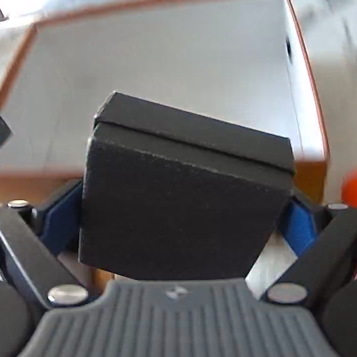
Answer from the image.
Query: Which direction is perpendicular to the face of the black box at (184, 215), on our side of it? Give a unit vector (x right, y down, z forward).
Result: (-0.12, 0.55, -0.83)
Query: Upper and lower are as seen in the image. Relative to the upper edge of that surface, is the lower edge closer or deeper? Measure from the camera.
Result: Deeper
